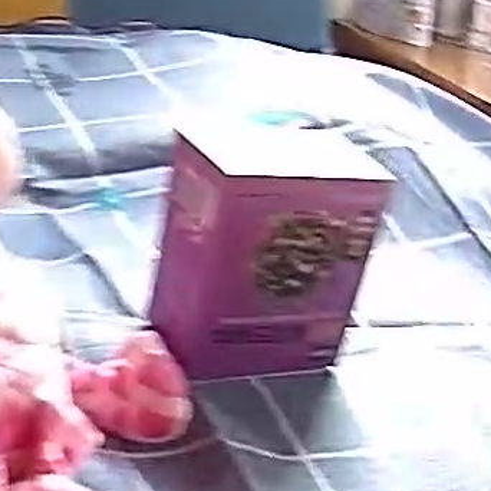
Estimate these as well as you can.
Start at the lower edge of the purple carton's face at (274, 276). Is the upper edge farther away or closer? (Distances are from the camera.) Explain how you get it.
Normal (right, down, forward): (0.47, 0.47, -0.74)
Result: Closer

